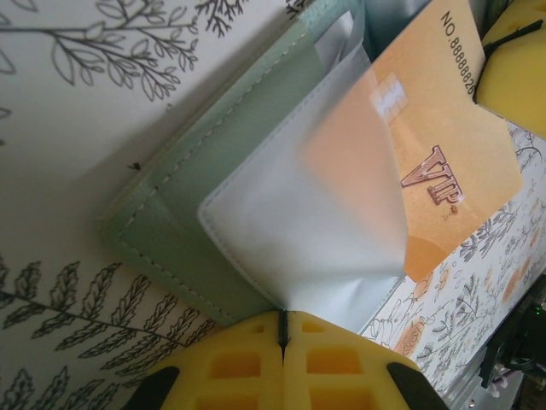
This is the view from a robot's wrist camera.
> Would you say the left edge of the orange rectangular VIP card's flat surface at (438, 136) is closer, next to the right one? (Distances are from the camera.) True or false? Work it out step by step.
Normal (right, down, forward): [0.28, 0.48, -0.83]
Result: true
